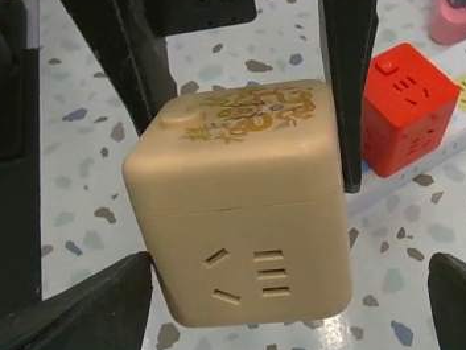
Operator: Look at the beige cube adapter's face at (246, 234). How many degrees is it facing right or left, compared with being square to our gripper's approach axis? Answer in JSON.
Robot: {"direction": "left", "degrees": 1}
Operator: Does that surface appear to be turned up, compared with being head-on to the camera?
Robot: no
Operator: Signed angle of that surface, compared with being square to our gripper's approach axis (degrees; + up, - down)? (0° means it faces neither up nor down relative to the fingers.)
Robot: 20
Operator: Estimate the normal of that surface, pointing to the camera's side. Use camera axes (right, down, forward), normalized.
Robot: (-0.13, 0.46, -0.88)
